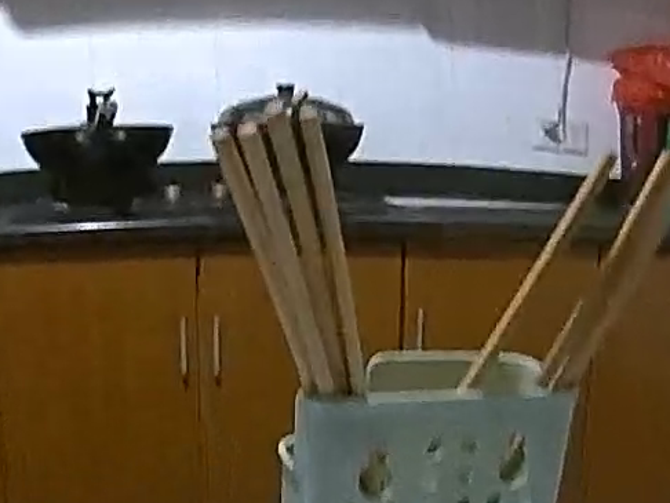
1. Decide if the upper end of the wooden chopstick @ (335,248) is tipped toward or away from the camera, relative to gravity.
toward
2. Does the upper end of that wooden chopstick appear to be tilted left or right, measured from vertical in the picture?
left
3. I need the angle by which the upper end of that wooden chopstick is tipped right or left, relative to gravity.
left by 11 deg
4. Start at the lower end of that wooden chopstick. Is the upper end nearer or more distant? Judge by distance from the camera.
nearer
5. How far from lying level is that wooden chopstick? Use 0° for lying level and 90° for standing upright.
67 deg
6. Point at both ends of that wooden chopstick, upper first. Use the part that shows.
(305,102) and (361,394)
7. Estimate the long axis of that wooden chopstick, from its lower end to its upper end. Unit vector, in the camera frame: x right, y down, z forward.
(-0.16, -0.88, -0.45)
